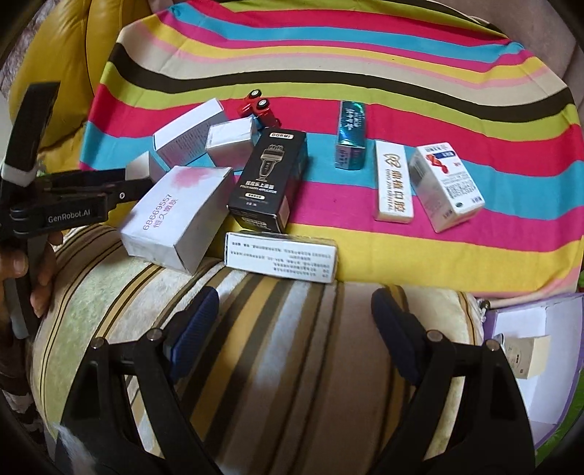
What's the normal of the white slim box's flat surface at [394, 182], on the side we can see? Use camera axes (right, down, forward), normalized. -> [-0.09, -0.34, -0.94]
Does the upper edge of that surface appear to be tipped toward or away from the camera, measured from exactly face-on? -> away
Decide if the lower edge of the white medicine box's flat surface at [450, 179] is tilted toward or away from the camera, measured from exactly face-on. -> toward
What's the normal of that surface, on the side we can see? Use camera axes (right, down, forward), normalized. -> [-0.11, -0.33, -0.94]
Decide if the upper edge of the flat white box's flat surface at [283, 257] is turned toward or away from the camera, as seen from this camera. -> toward
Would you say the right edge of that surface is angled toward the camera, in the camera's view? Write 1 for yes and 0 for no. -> 1
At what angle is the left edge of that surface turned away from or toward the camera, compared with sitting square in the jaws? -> away by 9 degrees
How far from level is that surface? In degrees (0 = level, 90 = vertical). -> 25 degrees
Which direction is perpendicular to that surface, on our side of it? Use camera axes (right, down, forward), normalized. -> [-0.16, 0.07, -0.98]
